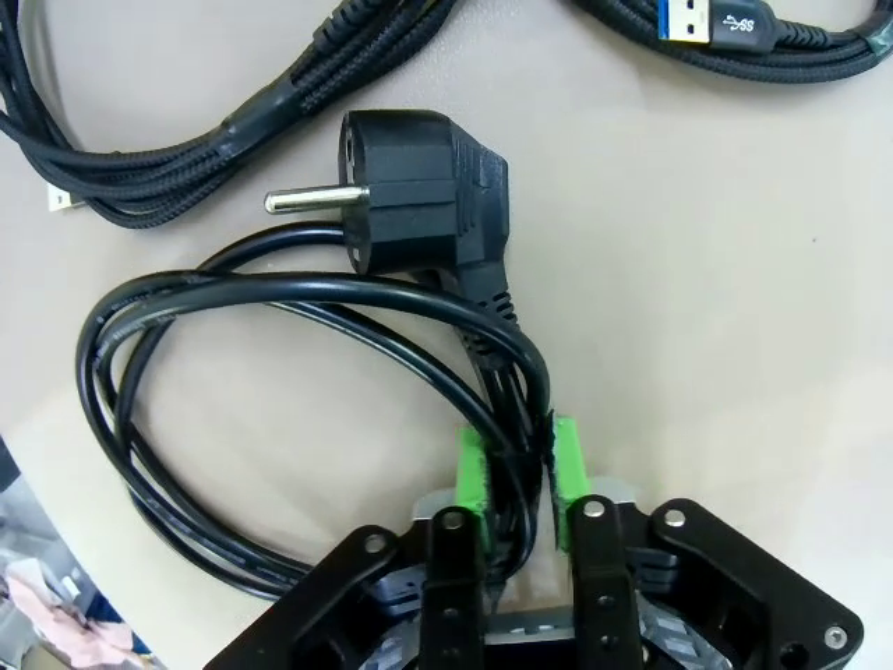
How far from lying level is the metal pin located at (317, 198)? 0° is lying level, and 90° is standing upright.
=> 9 degrees
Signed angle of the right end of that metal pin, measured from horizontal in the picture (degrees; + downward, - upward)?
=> -5
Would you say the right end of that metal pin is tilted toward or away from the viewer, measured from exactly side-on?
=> toward
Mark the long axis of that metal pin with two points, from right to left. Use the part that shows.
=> (369, 194) and (265, 203)
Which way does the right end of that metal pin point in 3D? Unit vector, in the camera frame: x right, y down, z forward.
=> x=0.98, y=0.02, z=-0.21
